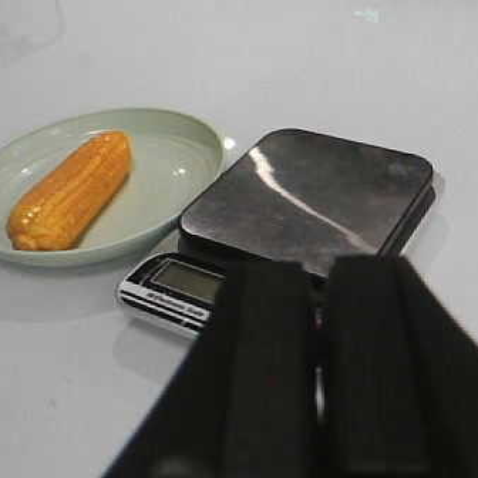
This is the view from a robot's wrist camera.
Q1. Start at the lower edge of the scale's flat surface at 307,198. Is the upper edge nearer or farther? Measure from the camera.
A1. farther

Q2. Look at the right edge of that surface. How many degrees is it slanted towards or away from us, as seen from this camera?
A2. towards us by 7°

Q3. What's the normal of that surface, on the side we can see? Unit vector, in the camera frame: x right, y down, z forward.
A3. [-0.12, -0.77, -0.62]

